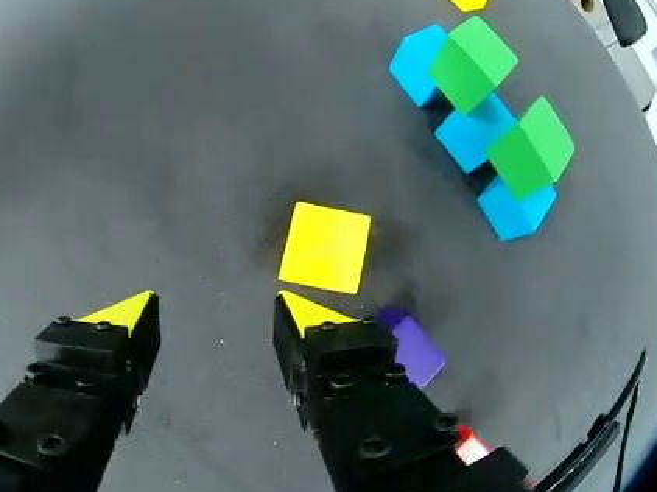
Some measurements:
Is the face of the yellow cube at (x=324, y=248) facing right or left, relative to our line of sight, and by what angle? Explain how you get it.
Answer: Normal (right, down, forward): x=0.18, y=-0.12, z=-0.98
Result: 10 degrees right
